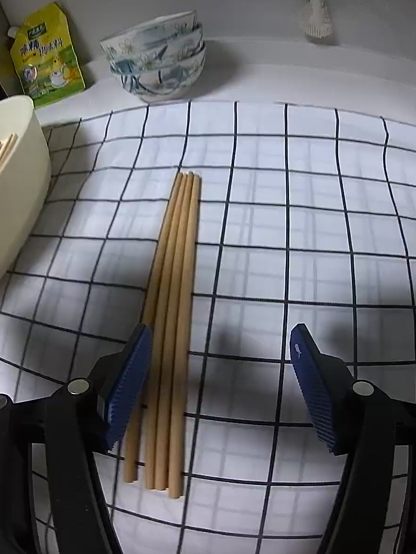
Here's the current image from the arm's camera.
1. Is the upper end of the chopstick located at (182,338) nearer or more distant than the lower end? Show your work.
Ends: upper (197,175); lower (175,498)
Axis, lower to upper (right, down, forward): [0.05, -0.91, 0.40]
Result: more distant
